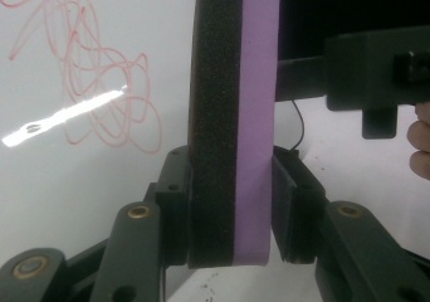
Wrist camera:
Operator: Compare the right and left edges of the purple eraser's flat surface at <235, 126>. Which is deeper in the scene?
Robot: the right edge
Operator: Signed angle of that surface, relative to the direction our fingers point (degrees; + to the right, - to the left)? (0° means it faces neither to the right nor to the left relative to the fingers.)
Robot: 4
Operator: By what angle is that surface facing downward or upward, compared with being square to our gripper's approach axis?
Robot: upward by 17 deg
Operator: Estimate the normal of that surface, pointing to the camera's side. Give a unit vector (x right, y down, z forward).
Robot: [0.12, 0.01, -0.99]
